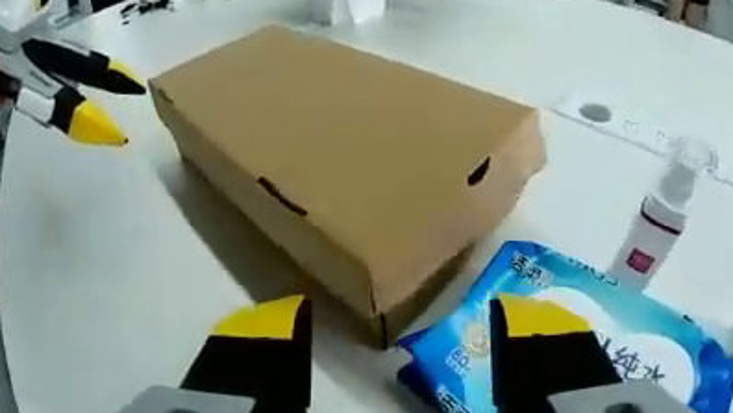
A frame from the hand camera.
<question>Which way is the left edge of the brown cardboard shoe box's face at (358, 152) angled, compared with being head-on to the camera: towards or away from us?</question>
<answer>away from us</answer>
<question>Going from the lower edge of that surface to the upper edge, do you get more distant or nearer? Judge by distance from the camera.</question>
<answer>more distant</answer>
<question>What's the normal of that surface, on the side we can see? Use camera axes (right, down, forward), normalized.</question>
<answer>(-0.11, -0.69, -0.72)</answer>
